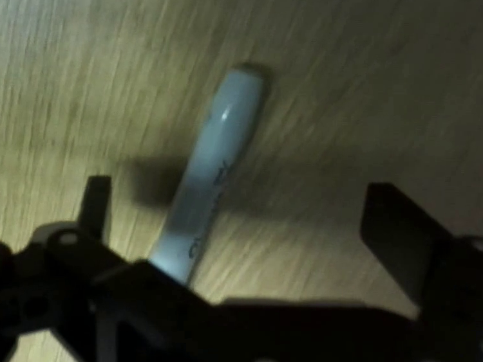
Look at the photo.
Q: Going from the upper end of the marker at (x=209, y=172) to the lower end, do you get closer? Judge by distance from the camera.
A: No
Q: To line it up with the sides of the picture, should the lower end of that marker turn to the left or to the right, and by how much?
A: Turn it 22° right
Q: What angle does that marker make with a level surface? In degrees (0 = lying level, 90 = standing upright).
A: 3°
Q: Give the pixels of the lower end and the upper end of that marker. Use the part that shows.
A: (x=167, y=277) and (x=251, y=66)
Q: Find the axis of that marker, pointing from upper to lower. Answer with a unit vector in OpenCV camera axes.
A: [-0.37, 0.86, 0.35]
